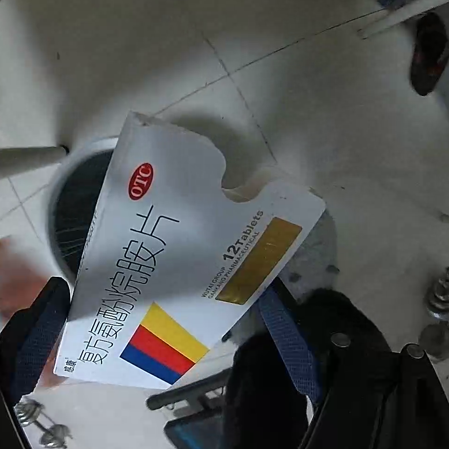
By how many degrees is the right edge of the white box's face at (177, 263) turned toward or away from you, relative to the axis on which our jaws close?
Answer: 3° away from me
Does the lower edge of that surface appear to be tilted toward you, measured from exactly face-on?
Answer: No
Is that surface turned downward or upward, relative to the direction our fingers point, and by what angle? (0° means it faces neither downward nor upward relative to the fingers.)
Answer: 9° downward
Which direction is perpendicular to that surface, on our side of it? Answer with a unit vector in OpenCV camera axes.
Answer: [0.25, 0.47, -0.85]
